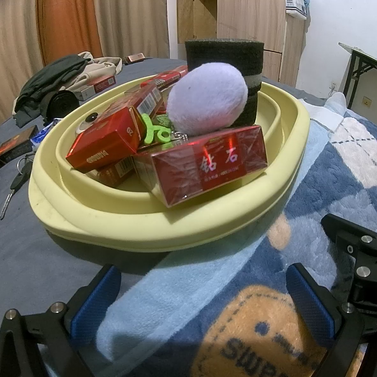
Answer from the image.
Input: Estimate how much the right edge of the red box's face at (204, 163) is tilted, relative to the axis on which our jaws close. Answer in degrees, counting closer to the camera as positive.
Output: -17
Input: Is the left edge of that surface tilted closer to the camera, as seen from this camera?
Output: yes
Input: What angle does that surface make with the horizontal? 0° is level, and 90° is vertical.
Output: 53 deg
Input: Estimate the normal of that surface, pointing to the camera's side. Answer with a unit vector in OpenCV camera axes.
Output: [0.24, 0.11, -0.96]
